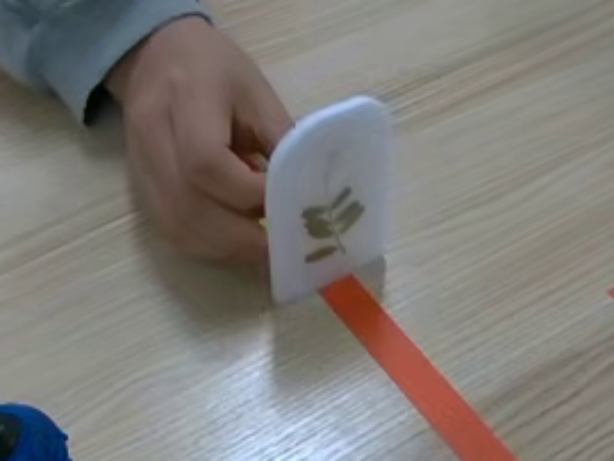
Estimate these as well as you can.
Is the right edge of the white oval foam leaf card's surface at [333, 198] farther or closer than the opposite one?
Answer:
Farther
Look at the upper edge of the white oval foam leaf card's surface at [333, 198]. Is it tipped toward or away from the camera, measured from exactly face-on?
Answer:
Toward
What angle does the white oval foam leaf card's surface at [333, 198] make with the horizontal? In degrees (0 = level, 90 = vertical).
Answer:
87 degrees
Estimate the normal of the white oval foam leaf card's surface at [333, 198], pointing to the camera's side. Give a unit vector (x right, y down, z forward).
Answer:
[0.54, 0.57, -0.62]
